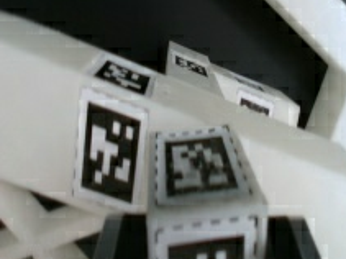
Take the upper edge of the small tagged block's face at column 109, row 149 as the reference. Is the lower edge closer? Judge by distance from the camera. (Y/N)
N
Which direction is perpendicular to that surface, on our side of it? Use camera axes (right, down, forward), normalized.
(-0.06, 0.30, -0.95)
